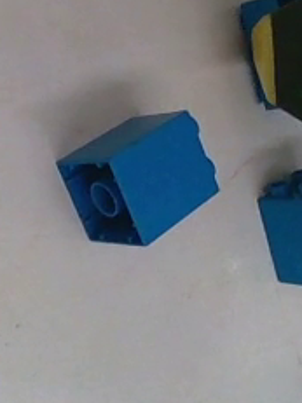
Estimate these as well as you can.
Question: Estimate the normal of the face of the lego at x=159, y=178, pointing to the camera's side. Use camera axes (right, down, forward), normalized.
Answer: x=0.64, y=-0.01, z=-0.77

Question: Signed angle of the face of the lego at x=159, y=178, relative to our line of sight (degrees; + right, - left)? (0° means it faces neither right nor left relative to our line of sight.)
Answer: 40

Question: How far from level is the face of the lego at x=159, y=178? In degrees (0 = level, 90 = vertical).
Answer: 1 deg.

